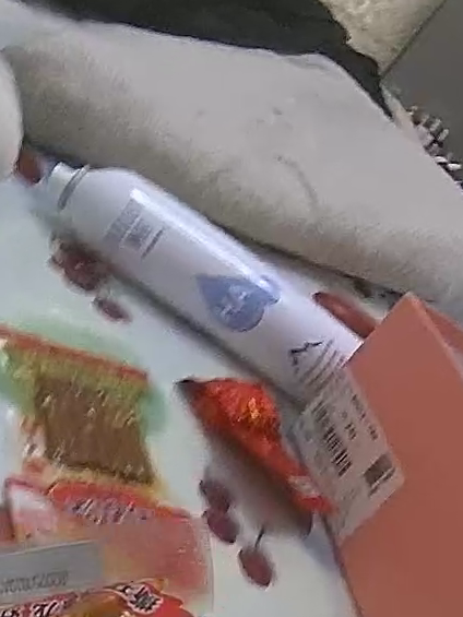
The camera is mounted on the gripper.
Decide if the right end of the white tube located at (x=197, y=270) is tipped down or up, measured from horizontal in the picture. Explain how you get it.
Ends: right (x=337, y=380); left (x=51, y=169)
Result: down

